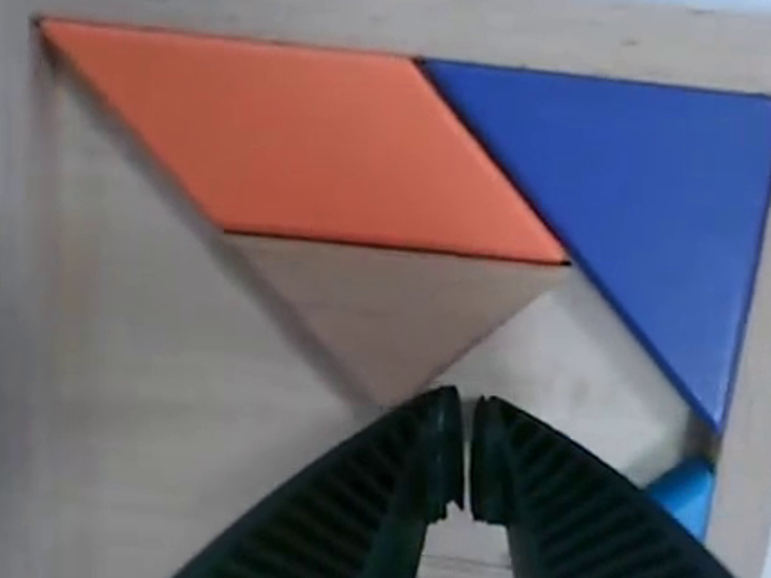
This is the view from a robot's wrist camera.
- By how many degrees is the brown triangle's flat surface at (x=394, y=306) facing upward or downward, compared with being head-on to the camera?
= 19 degrees down
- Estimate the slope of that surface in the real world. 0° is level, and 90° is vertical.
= 5 degrees
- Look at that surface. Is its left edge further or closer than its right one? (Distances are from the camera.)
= further
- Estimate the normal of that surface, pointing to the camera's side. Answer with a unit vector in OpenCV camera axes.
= (-0.16, 0.30, -0.94)
